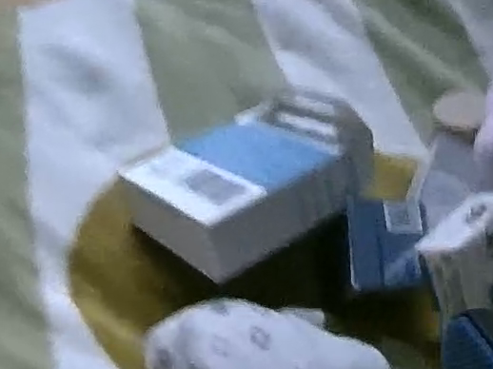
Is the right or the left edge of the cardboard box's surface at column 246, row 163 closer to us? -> The right edge
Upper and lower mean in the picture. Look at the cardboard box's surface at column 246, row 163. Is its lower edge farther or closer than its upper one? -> Closer
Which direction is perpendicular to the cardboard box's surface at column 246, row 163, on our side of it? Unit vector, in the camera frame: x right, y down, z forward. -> [-0.07, -0.83, -0.55]
